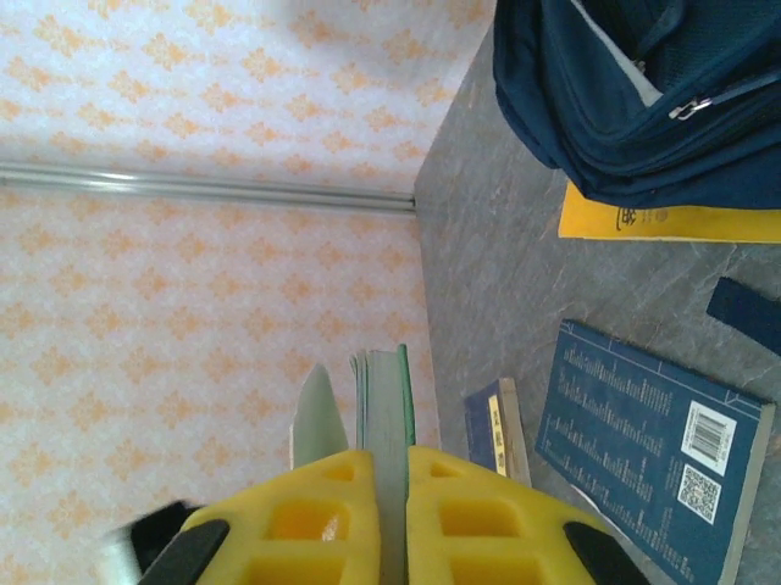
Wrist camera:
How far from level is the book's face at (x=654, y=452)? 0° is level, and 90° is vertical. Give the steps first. Normal (right, down, forward): [-0.96, -0.07, -0.26]
Up: [-0.97, -0.08, -0.24]
Result: 1°
